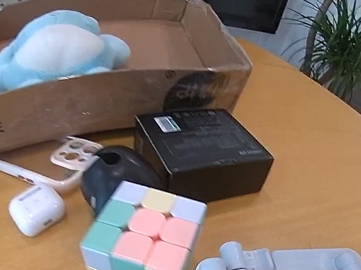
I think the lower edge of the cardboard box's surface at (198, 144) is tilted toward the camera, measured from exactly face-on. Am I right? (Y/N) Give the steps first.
Normal (right, down, forward): x=0.12, y=-0.85, z=-0.52
Result: Y

